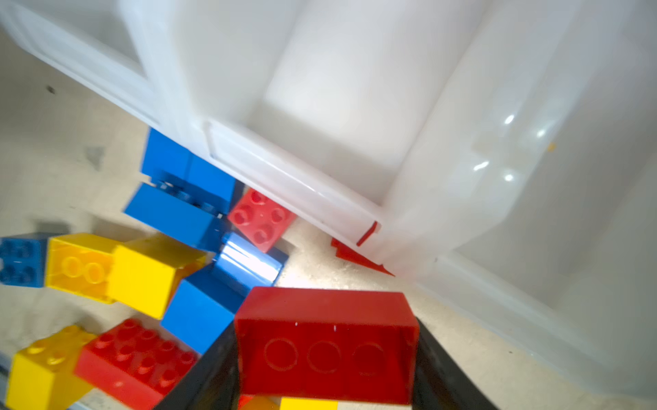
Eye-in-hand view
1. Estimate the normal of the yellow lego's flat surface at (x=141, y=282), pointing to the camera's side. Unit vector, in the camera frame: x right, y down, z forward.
x=-0.06, y=0.05, z=-1.00
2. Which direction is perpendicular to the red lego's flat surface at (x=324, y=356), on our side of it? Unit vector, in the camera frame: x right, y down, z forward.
x=-0.04, y=0.05, z=-1.00
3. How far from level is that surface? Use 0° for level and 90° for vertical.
5°
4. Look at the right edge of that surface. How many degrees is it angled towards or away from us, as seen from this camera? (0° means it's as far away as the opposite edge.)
4° towards us
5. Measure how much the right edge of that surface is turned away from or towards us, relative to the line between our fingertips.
3° towards us
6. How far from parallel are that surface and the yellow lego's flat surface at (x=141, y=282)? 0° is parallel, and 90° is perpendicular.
2°
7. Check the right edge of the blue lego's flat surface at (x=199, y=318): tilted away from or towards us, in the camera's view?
towards us
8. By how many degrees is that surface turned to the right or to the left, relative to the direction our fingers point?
7° to the left
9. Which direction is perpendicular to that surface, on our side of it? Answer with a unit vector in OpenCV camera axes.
x=-0.08, y=0.04, z=-1.00
